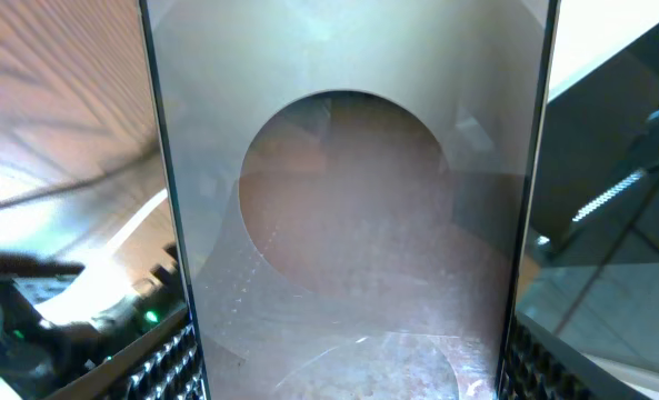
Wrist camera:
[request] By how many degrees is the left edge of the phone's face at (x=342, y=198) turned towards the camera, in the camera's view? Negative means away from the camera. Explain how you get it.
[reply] Normal (right, down, forward): x=-0.08, y=0.29, z=-0.95
Result: -3
